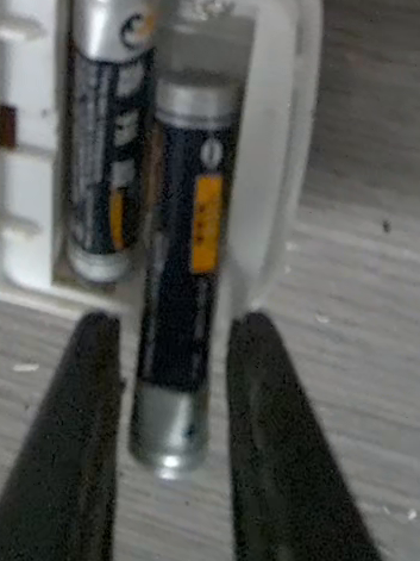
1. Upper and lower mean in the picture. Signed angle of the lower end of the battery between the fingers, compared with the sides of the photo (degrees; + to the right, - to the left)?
-6
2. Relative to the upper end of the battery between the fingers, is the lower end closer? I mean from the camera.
nope
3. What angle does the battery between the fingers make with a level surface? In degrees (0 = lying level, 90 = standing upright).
17 degrees
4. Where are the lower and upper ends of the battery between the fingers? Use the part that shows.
(x=160, y=474) and (x=202, y=73)
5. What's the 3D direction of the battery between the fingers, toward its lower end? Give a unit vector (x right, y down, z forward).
x=-0.11, y=0.84, z=0.53
